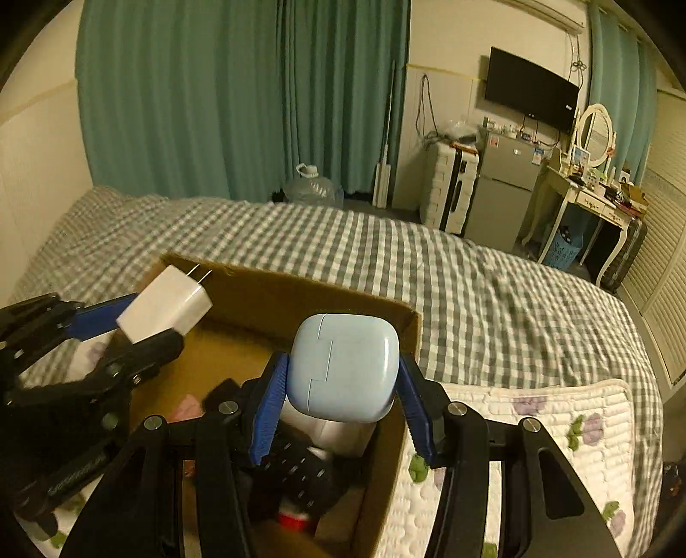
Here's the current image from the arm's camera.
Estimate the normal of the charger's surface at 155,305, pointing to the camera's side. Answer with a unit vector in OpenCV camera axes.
(0.07, -0.62, -0.78)

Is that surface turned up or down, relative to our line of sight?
Up

